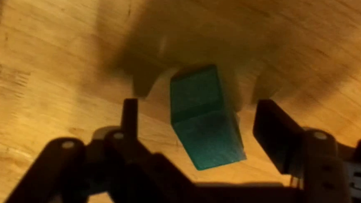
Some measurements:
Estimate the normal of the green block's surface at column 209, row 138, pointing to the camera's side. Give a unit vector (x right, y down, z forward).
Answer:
x=0.01, y=0.53, z=-0.85
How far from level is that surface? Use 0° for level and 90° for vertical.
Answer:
5°.
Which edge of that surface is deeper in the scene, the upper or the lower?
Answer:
Lower.
